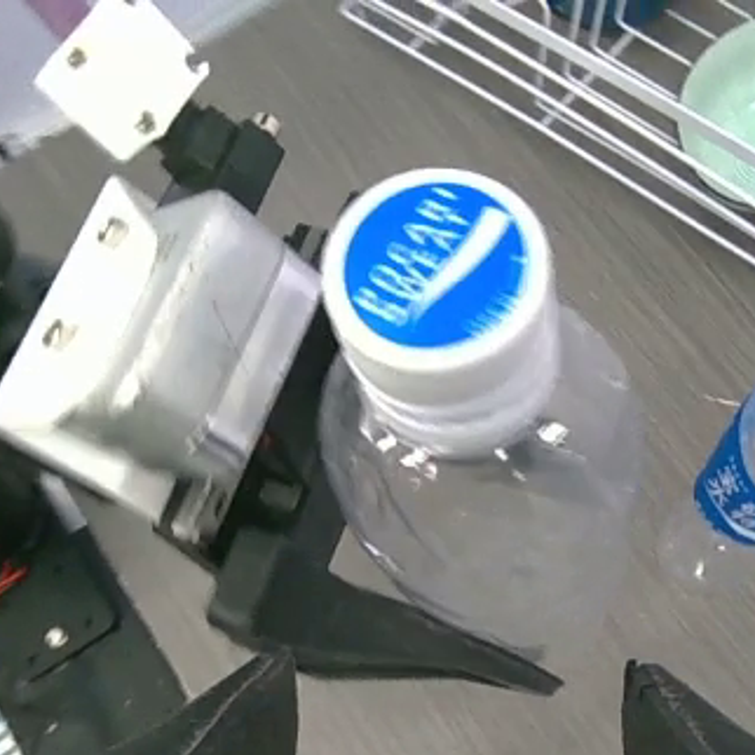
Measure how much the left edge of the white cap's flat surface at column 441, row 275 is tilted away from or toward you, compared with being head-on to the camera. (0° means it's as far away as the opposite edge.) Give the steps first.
Normal (right, down, forward): [-0.17, -0.42, -0.89]
Result: away from me by 7 degrees
